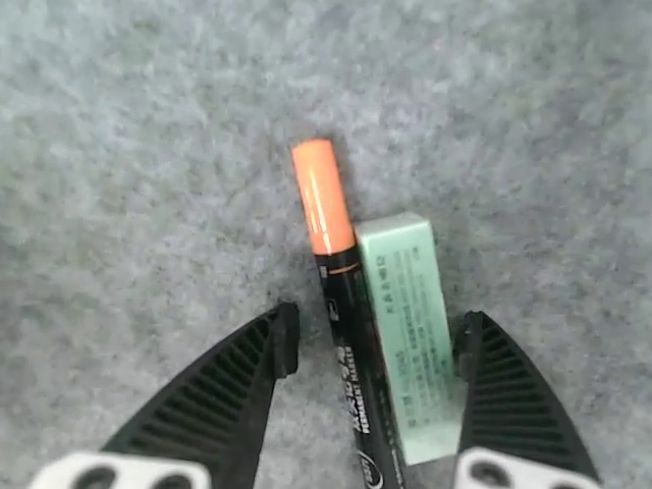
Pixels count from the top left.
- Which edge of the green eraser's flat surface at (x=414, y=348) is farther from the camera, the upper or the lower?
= lower
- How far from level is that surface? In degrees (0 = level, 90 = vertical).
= 3°
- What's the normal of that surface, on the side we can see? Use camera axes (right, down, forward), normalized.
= (0.06, 0.18, -0.98)
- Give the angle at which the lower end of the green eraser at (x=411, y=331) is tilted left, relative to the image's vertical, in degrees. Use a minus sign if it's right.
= -11
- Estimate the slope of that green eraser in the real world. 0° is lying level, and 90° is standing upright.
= 0°
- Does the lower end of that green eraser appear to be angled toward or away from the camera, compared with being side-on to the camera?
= away
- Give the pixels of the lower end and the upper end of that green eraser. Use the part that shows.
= (x=436, y=461) and (x=390, y=216)
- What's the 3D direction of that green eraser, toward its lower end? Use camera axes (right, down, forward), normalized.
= (0.21, 0.96, 0.20)
